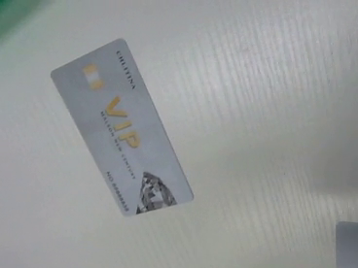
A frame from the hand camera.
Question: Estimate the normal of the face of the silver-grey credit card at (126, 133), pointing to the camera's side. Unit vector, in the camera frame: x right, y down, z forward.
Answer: x=-0.56, y=0.23, z=-0.80

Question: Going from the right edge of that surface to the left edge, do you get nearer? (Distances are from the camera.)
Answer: no

